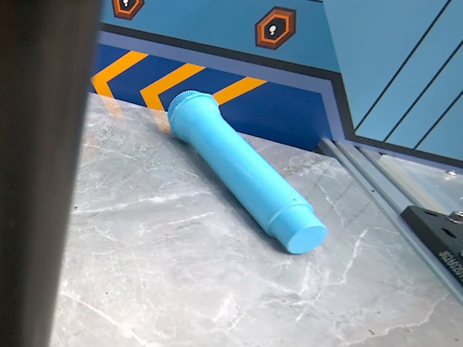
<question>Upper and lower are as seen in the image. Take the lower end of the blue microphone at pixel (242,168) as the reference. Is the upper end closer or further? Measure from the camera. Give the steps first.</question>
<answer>Ends: upper (178,94); lower (313,249)
Axis, lower to upper (right, down, forward): x=-0.41, y=-0.54, z=0.74
Result: Further.</answer>
